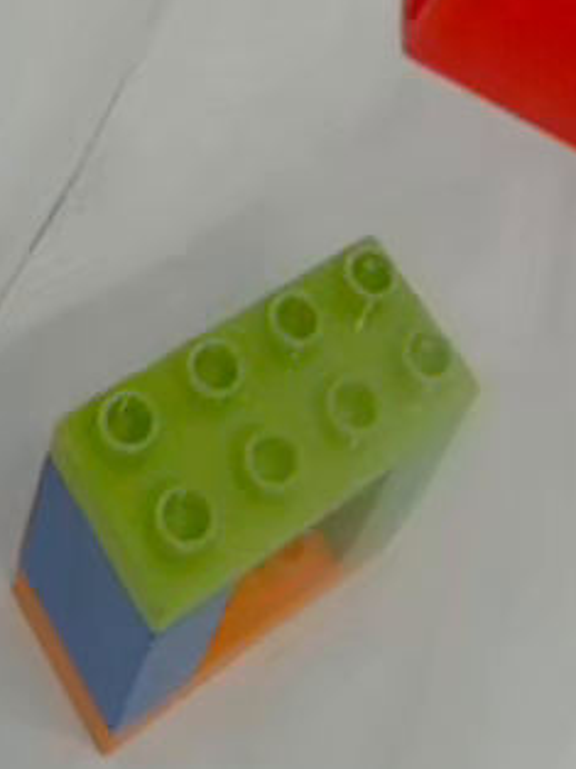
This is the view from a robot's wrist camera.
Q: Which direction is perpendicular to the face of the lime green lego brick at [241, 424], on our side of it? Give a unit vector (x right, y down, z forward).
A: [0.22, -0.46, -0.86]
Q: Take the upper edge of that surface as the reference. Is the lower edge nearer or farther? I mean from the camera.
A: Nearer.
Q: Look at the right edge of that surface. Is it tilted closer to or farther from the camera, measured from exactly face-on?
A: Farther.
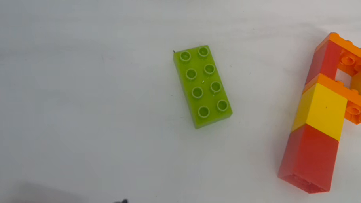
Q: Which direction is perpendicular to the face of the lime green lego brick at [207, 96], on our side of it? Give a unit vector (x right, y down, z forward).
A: [0.04, -0.32, -0.95]
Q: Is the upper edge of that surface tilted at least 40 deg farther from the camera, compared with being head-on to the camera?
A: No.
